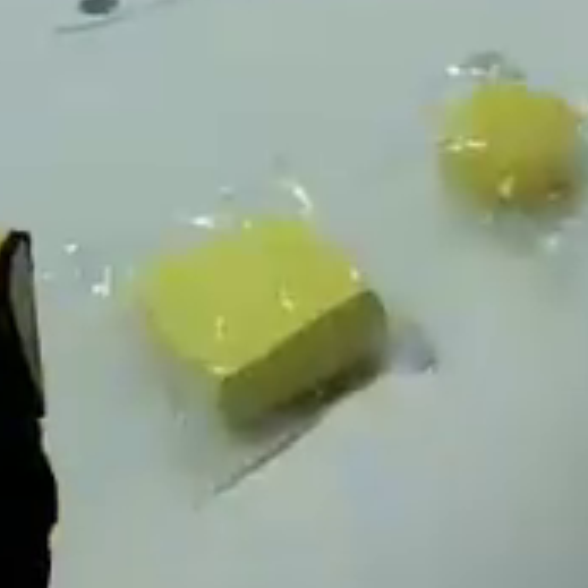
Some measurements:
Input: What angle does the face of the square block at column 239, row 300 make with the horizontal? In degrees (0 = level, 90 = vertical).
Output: 1°
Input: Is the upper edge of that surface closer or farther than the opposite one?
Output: farther
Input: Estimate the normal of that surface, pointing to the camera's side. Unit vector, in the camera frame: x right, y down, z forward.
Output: [-0.11, -0.65, -0.75]
